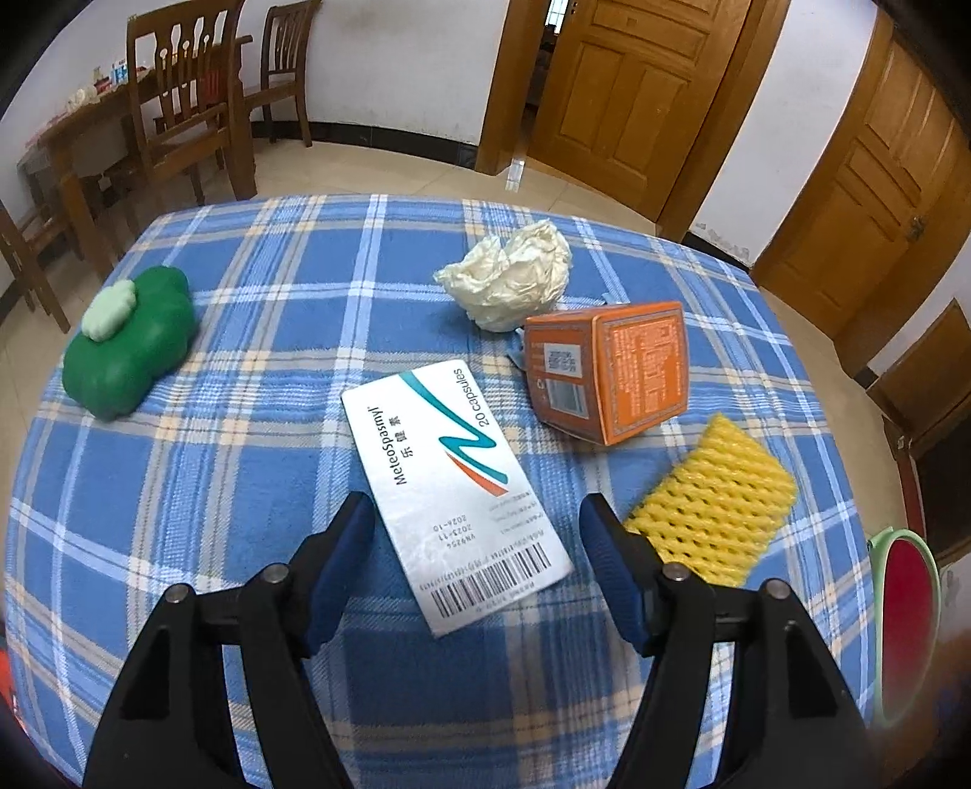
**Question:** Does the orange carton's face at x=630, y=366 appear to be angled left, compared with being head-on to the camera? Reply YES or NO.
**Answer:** NO

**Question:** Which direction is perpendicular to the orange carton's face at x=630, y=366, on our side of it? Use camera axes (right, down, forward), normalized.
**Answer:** x=0.36, y=0.15, z=-0.92

